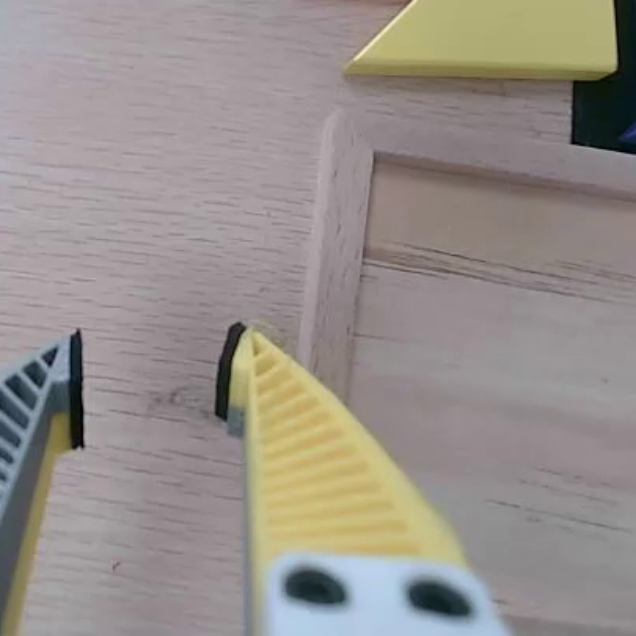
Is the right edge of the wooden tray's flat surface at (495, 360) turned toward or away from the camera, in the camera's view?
Away.
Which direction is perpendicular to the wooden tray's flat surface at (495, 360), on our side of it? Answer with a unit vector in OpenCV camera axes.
(0.33, -0.03, -0.95)
